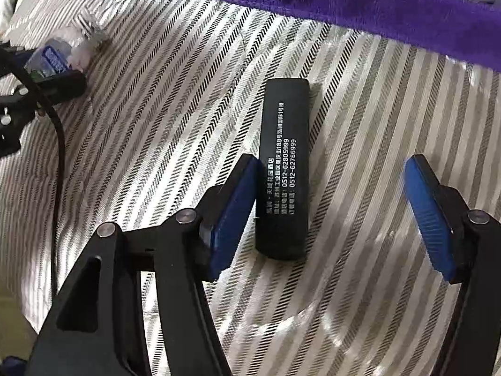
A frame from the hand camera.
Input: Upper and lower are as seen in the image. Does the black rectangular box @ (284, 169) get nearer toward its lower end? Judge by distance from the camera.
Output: yes
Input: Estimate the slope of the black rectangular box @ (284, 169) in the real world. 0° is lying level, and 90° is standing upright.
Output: 1 degree
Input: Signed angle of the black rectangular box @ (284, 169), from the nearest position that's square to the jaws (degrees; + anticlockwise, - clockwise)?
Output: 0
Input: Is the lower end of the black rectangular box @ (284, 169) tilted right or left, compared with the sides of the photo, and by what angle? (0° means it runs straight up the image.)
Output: left by 3 degrees
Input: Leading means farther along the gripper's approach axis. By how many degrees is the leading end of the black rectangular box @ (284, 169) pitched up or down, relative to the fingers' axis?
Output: up by 49 degrees
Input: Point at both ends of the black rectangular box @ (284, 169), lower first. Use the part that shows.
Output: (281, 260) and (290, 77)
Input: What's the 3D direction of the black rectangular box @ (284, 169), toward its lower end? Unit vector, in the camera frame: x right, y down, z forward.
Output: [-0.08, 0.99, -0.08]
